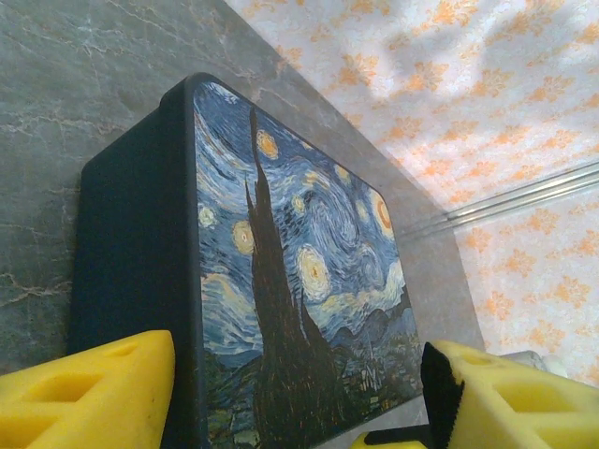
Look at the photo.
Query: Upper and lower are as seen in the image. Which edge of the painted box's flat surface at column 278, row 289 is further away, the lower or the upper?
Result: upper
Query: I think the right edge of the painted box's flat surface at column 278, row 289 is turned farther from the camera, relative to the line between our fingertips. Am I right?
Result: yes
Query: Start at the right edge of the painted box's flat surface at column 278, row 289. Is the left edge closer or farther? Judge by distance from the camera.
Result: closer
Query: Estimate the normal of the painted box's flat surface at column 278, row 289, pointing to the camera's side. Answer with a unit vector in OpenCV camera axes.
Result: (0.81, -0.29, -0.51)
